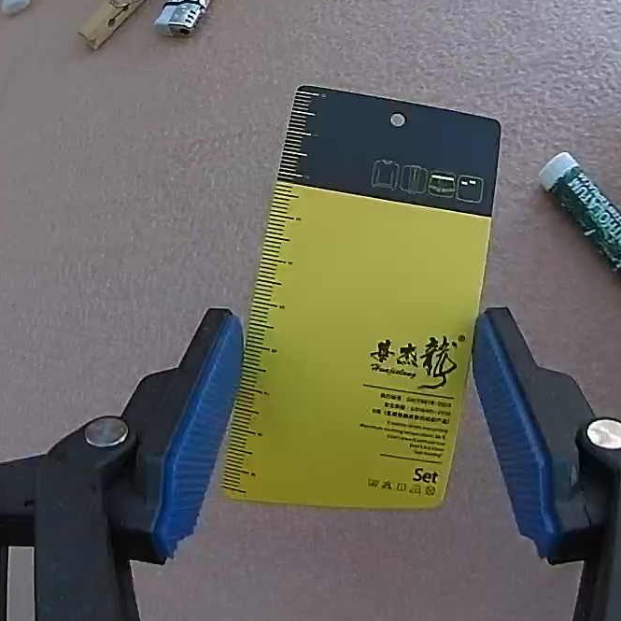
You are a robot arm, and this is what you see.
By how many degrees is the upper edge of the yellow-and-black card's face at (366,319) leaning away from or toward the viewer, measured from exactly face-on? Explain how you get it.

Normal (right, down, forward): x=-0.08, y=0.05, z=-0.99
Result: Toward by 4°.

